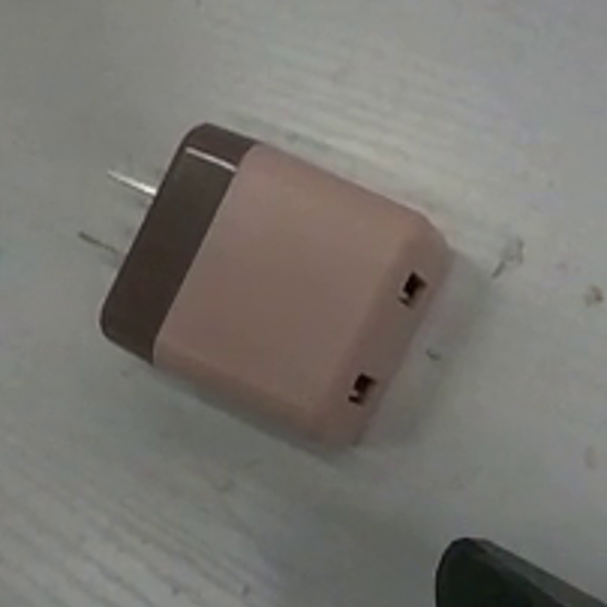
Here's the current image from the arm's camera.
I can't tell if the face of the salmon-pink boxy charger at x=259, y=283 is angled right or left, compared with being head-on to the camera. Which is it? Left.
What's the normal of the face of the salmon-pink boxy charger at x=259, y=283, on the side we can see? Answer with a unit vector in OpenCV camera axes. [-0.26, -0.18, -0.95]
